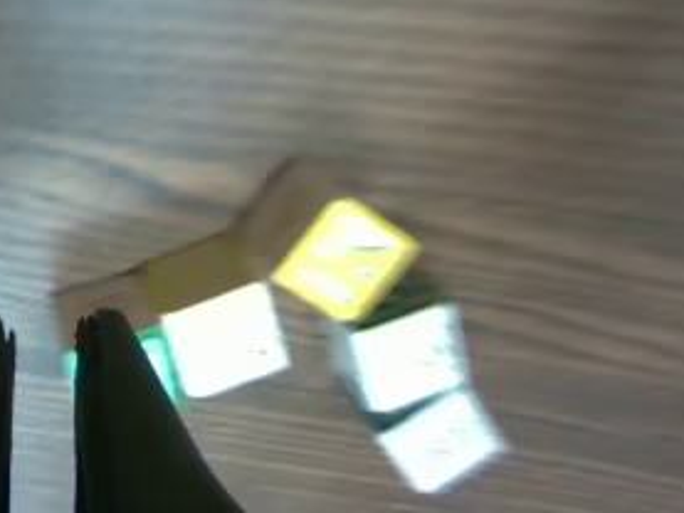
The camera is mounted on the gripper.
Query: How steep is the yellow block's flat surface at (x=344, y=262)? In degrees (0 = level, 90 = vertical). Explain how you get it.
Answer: Normal (right, down, forward): [0.32, 0.44, -0.84]
Up: [0.42, 0.46, -0.78]
Result: 7 deg
